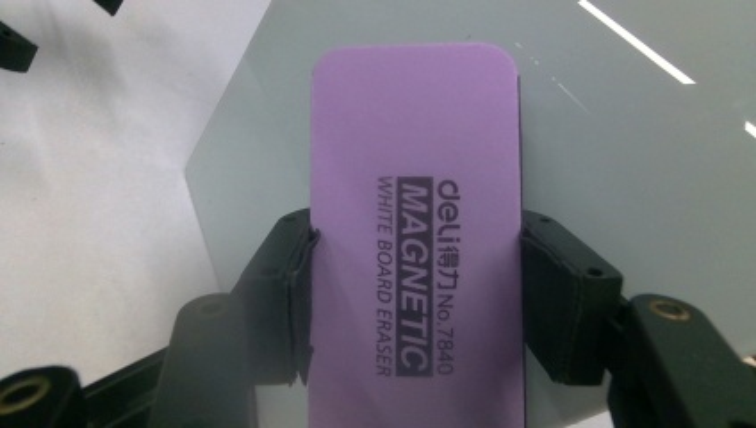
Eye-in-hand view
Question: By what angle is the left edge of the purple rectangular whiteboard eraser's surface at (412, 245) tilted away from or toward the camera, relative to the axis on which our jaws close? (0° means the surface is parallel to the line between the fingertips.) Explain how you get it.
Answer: Normal (right, down, forward): x=-0.12, y=-0.05, z=-0.99
Line between the fingertips: x=1.00, y=0.01, z=0.01
Result: 7° away from the camera

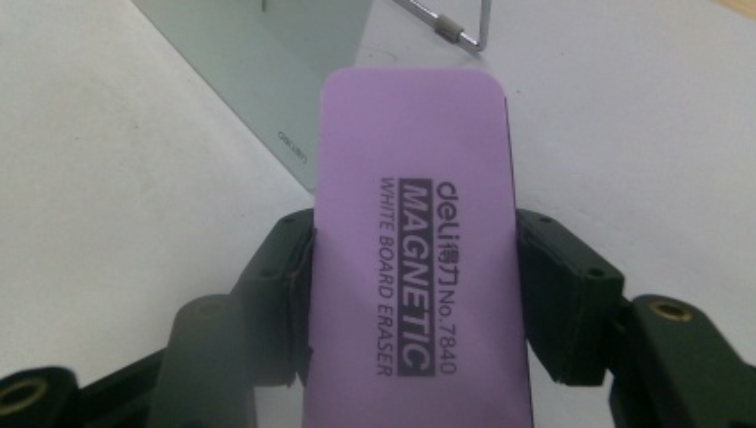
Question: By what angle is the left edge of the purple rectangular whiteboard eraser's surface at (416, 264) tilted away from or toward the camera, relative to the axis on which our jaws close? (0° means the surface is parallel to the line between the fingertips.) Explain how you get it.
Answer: Normal (right, down, forward): x=-0.03, y=-0.22, z=-0.98
Line between the fingertips: x=1.00, y=0.01, z=0.01
Result: 2° away from the camera

